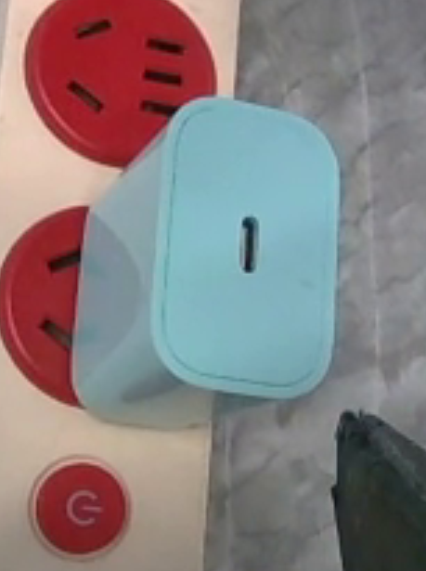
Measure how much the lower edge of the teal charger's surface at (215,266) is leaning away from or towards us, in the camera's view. towards us by 15 degrees
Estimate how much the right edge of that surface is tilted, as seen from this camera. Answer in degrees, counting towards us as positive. -20
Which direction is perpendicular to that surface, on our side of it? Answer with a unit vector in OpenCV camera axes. [0.33, -0.22, -0.92]
